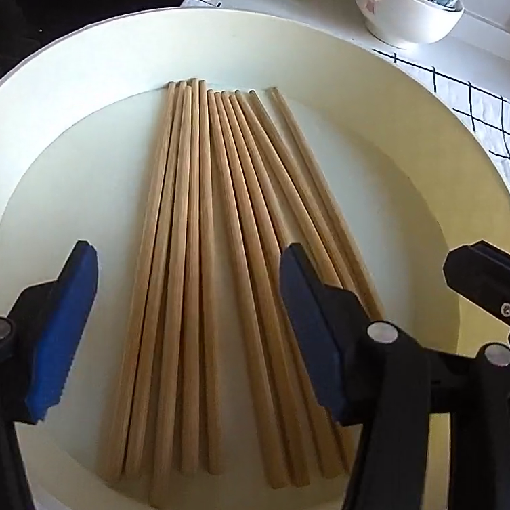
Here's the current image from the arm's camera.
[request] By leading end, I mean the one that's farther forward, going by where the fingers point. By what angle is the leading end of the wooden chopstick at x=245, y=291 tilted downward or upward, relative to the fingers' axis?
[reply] 34° upward.
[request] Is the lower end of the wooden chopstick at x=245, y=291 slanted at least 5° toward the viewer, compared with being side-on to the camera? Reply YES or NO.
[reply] YES
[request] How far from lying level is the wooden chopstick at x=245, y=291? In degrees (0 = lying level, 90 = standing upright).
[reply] 0°.
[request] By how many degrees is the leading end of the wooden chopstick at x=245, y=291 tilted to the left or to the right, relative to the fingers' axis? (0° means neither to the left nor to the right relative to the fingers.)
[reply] 6° to the left.
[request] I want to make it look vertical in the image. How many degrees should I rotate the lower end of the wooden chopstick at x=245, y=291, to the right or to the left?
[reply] Turn it 10° to the left.
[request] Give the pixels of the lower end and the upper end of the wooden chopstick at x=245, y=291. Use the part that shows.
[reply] x=275, y=488 and x=208, y=91
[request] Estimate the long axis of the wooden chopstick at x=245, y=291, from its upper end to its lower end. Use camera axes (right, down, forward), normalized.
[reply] [0.18, 0.89, -0.41]
